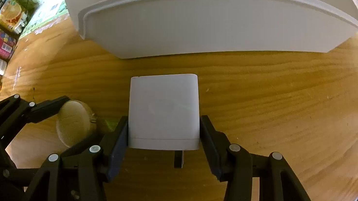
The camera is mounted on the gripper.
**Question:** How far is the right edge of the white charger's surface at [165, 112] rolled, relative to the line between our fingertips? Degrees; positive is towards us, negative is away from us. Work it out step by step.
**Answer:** Normal (right, down, forward): x=-0.08, y=-0.18, z=-0.98
Line between the fingertips: x=1.00, y=0.00, z=0.09
Result: 10

